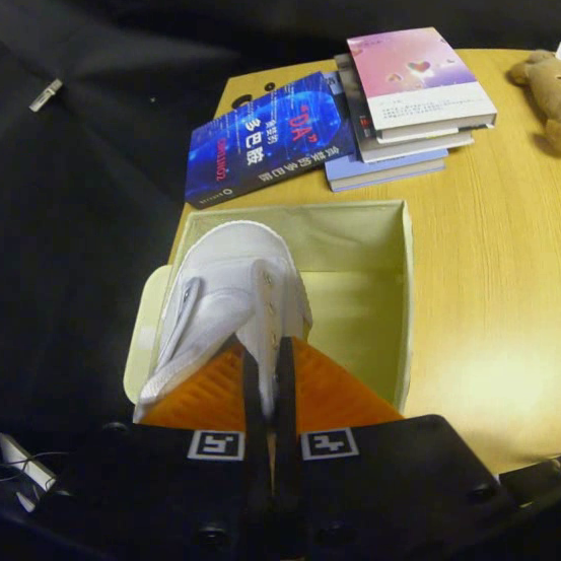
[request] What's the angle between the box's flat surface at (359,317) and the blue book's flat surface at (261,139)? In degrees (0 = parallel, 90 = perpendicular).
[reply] 7 degrees
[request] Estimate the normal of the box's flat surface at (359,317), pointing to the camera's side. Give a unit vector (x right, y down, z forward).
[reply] x=-0.35, y=-0.24, z=-0.91
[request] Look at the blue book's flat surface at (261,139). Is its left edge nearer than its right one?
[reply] no
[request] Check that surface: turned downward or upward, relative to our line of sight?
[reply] upward
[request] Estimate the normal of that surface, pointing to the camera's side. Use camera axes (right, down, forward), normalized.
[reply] x=-0.46, y=-0.21, z=-0.86
